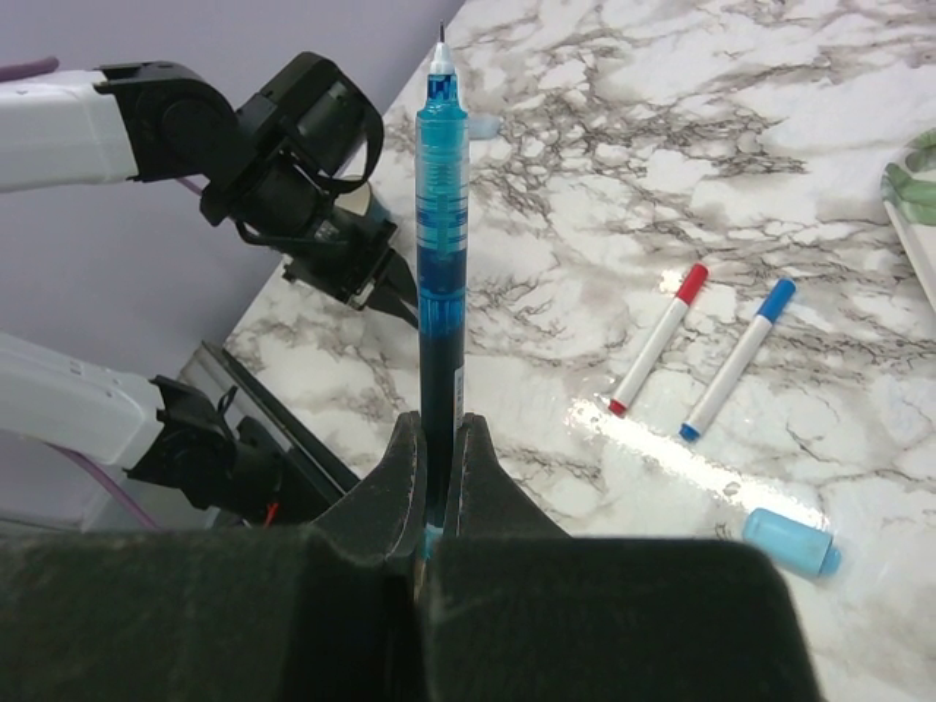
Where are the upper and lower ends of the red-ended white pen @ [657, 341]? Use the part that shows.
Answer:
[703, 266] and [613, 413]
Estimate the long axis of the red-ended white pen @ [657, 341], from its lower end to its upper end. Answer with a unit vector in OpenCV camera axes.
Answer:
[0.55, -0.83, 0.11]
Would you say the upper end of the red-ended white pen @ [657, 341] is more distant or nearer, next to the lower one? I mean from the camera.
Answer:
More distant.
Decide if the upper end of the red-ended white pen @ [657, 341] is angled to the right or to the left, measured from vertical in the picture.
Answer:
To the right.
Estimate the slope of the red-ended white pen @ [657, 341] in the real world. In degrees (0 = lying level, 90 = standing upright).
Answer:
1°.
